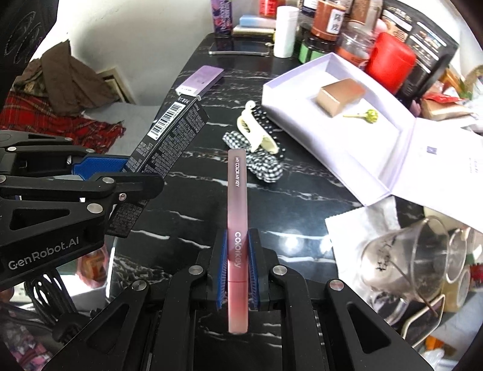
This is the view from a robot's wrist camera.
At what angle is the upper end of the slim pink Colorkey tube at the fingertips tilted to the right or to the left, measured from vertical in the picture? 0°
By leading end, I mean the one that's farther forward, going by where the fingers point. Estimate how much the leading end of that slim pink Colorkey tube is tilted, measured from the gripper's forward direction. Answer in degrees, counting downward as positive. -59
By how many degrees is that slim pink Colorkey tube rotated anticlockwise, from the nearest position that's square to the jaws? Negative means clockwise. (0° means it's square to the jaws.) 0
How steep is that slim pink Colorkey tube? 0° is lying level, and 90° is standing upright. 5°
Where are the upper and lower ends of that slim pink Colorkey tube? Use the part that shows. (x=237, y=149) and (x=238, y=333)
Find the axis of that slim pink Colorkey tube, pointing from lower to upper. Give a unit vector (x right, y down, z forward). [-0.01, -0.96, 0.27]
